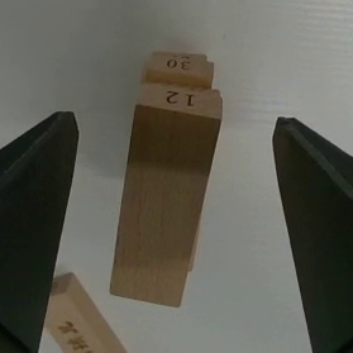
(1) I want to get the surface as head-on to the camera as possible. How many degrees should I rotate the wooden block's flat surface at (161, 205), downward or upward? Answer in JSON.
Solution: {"turn": "up", "degrees": 35}
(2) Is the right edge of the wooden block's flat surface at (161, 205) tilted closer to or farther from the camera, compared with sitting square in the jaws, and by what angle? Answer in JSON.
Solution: {"direction": "closer", "degrees": 5}
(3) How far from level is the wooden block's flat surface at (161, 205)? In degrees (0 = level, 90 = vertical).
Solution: 3 deg
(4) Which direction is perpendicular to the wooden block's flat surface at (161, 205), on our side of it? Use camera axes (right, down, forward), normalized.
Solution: (-0.09, 0.53, -0.84)
